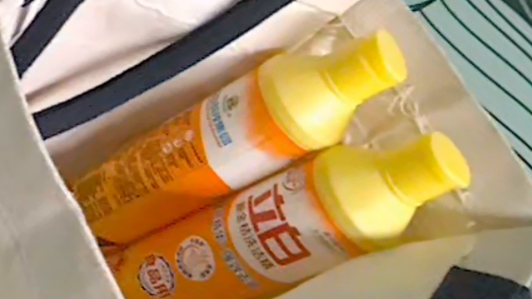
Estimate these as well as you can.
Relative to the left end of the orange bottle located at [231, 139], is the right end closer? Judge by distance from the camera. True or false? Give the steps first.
Ends: right [398, 47]; left [86, 219]
Axis, left to right (right, down, forward): (0.82, -0.48, -0.32)
Result: true
